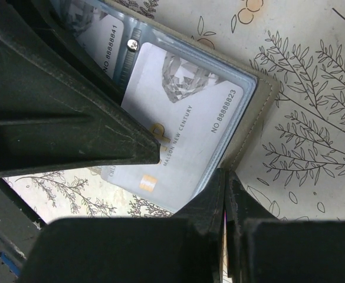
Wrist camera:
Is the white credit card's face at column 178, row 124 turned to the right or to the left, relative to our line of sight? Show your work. Normal (right, down, forward): (-0.28, 0.36, -0.89)
Result: left
